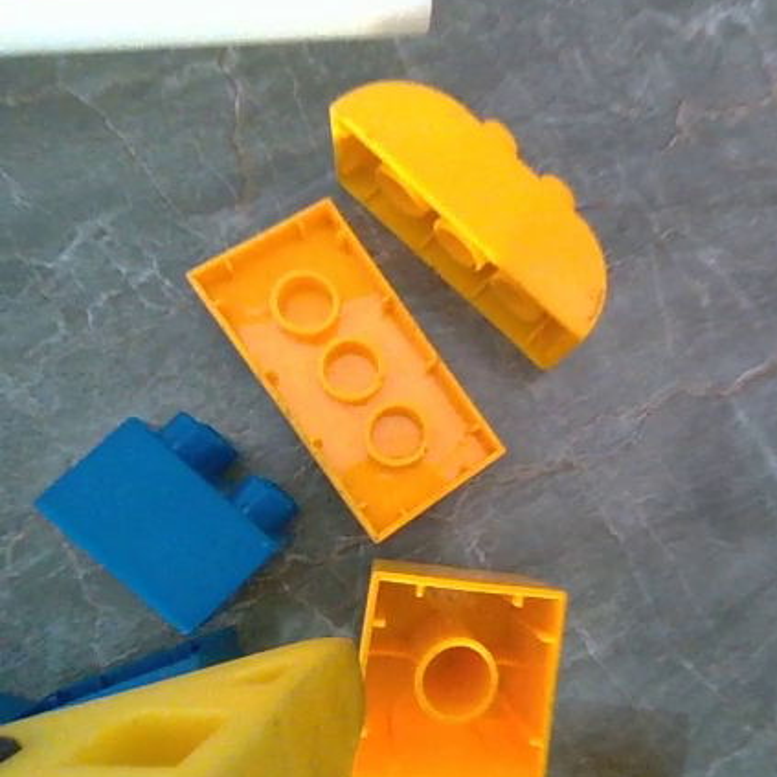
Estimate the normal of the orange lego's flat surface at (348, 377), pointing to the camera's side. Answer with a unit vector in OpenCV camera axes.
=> (0.06, -0.17, -0.98)
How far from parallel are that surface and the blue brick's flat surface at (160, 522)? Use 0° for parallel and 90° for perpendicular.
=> 3°.
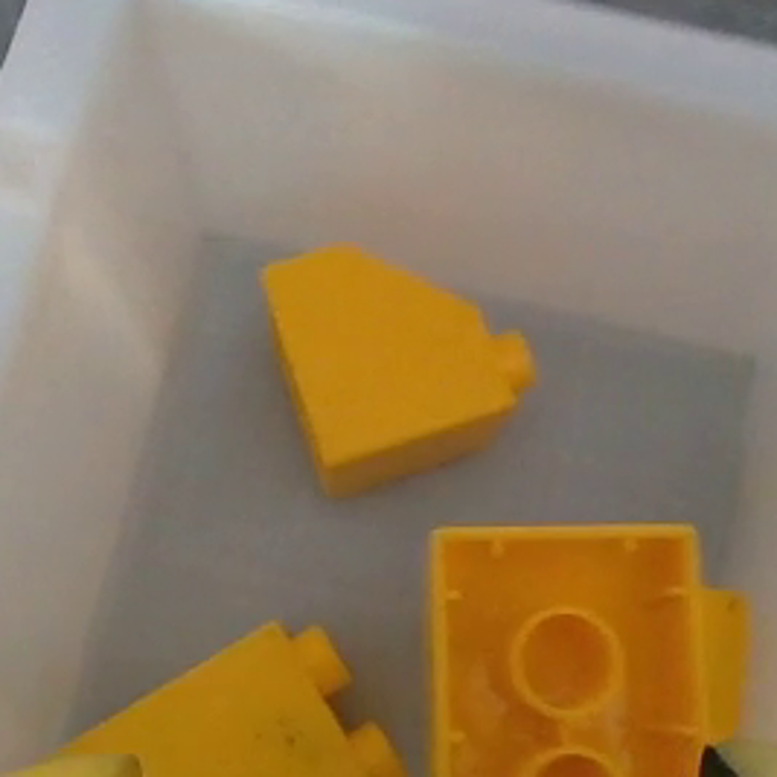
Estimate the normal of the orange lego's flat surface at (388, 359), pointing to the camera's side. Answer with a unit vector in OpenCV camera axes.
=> (-0.04, -0.17, -0.99)
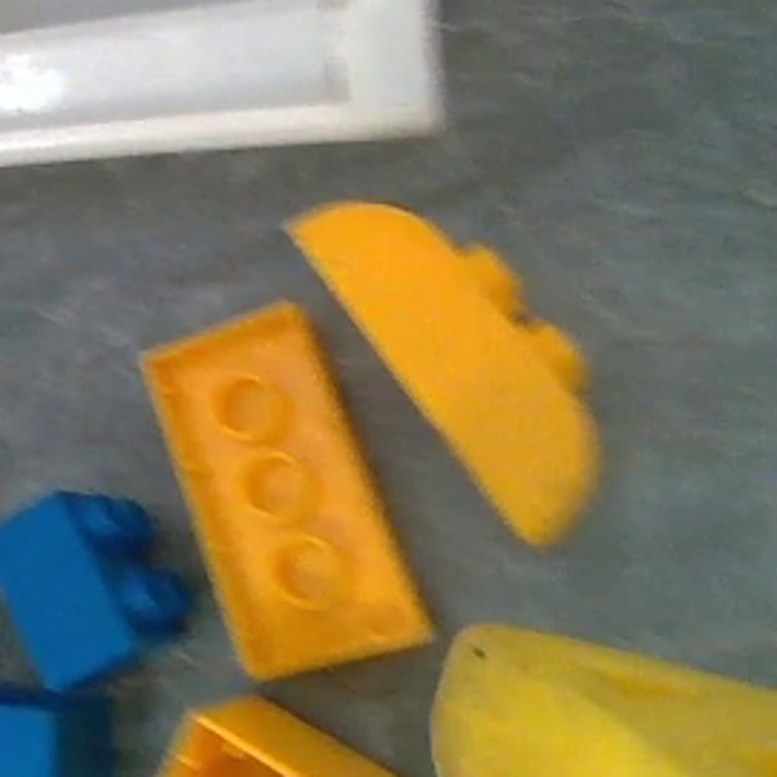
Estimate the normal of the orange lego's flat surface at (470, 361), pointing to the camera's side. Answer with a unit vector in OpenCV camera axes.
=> (-0.13, -0.14, -0.98)
